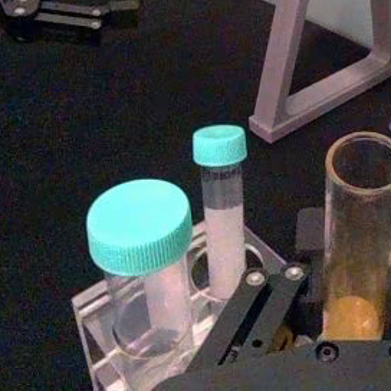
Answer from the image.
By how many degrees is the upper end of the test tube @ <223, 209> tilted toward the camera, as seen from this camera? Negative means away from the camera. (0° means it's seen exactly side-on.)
26

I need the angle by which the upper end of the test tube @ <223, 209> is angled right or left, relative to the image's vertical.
4 degrees left

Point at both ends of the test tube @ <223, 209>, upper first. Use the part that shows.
<218, 125> and <230, 299>

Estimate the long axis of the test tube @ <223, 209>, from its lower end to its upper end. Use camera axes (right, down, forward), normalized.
(-0.09, -0.91, -0.40)

